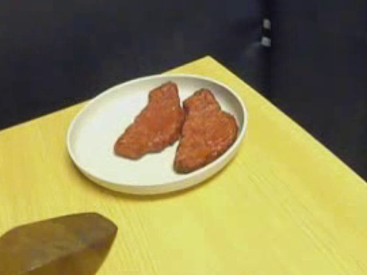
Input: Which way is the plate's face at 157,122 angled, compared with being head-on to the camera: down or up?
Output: Up
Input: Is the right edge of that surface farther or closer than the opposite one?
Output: Closer
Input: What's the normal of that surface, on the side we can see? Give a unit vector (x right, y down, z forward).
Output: (-0.25, -0.70, -0.67)
